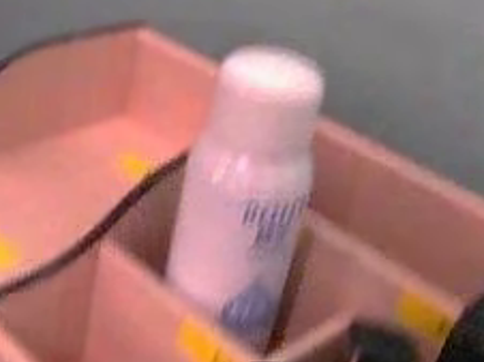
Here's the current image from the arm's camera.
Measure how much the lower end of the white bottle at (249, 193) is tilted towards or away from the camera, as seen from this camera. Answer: 26 degrees away.
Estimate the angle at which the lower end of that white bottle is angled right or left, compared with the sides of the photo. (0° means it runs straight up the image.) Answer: 14 degrees left.
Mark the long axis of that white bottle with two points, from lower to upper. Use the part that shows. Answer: (212, 338) and (285, 50)
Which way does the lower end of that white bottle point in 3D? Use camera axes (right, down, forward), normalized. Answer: x=-0.22, y=0.88, z=0.42
